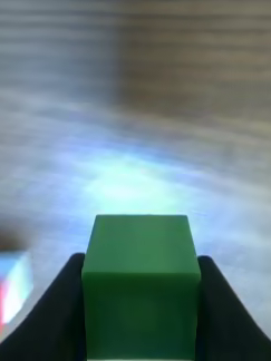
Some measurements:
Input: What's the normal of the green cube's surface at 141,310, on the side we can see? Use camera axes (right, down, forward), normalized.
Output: x=0.01, y=0.26, z=-0.97
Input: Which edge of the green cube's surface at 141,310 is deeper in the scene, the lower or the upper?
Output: The lower edge
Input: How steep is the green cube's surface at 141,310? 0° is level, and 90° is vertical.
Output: 4 degrees
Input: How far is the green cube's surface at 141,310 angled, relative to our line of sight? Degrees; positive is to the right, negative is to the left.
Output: 2
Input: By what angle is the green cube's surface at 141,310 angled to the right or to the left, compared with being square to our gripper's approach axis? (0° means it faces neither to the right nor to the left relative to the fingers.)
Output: 2 degrees to the right
